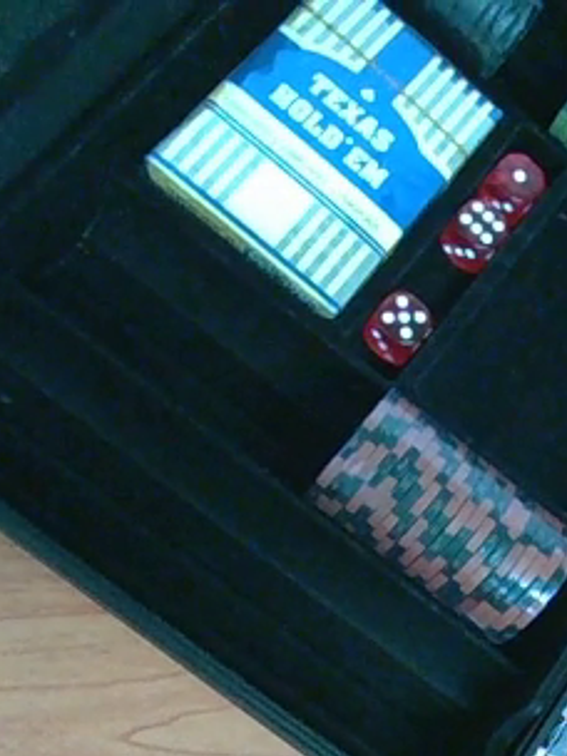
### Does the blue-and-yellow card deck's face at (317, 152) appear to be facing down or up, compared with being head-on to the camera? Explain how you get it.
Normal (right, down, forward): [0.18, -0.33, -0.93]
Result: up

